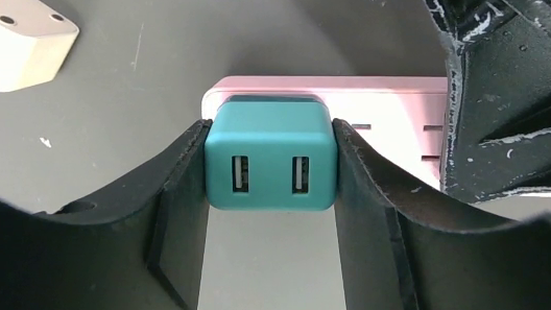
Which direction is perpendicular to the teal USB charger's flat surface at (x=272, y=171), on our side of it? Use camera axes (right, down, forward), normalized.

[-0.03, 0.40, -0.92]

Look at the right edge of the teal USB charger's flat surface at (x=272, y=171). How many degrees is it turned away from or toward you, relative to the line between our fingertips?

toward by 1°

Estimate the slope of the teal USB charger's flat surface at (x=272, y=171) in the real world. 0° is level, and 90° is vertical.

7°

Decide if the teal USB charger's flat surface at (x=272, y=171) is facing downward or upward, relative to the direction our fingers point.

up

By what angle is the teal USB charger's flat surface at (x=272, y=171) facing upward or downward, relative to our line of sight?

down by 26°

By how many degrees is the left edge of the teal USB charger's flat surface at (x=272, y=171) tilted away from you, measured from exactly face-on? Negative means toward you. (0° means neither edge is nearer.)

2

